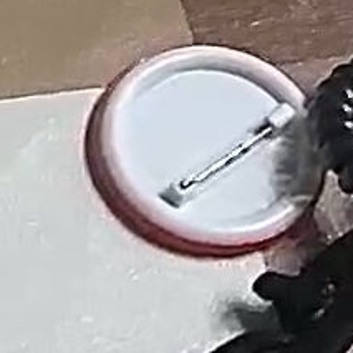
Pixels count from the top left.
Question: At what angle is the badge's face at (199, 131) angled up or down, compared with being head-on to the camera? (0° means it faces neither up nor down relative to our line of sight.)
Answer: Up by 32 deg.

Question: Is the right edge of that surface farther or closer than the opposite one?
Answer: Farther.

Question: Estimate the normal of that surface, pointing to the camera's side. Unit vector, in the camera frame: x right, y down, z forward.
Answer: [0.17, -0.48, -0.86]

